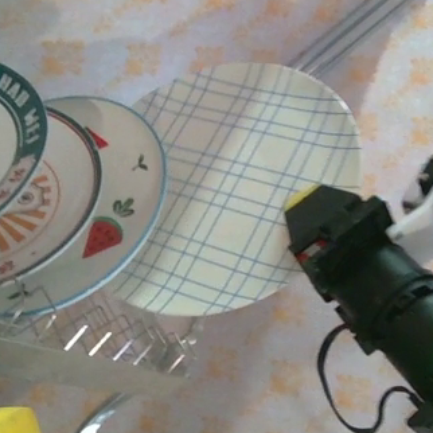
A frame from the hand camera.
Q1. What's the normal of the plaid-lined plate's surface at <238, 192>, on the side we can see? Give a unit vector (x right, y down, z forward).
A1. [-0.34, -0.47, -0.81]

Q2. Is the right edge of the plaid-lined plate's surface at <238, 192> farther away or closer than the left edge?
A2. Closer

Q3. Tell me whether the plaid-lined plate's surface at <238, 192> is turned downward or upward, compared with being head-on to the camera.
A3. Up

